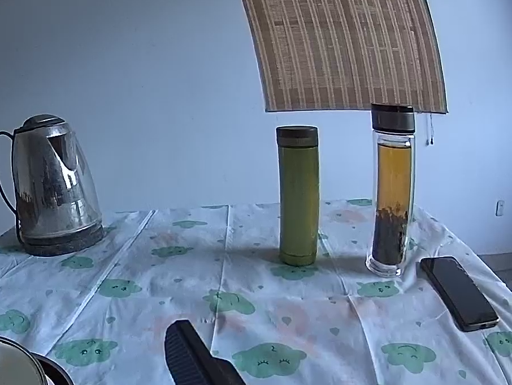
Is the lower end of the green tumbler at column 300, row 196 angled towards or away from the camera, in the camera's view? Away.
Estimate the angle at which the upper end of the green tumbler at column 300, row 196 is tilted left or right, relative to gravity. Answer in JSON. {"direction": "none", "degrees": 0}
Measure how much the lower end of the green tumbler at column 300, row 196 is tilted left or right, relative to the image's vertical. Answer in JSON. {"direction": "none", "degrees": 0}
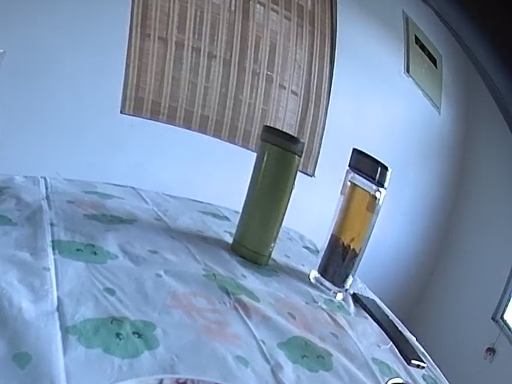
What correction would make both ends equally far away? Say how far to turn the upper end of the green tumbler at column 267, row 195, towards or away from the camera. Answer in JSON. {"turn": "away", "degrees": 4}
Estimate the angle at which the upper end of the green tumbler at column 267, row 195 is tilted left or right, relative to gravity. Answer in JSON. {"direction": "none", "degrees": 0}
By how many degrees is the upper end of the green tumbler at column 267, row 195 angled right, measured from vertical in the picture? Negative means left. 16
